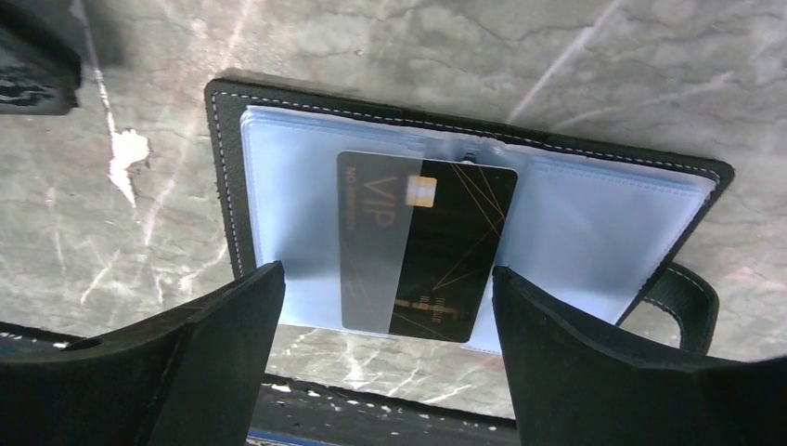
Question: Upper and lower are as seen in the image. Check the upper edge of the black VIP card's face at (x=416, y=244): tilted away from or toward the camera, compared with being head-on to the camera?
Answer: toward

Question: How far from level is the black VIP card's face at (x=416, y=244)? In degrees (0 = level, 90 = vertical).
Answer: 1 deg

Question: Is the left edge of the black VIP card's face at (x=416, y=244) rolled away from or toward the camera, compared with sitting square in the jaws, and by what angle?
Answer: away by 4 deg

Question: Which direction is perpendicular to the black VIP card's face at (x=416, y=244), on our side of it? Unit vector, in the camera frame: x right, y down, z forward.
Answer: x=-0.10, y=0.60, z=-0.80

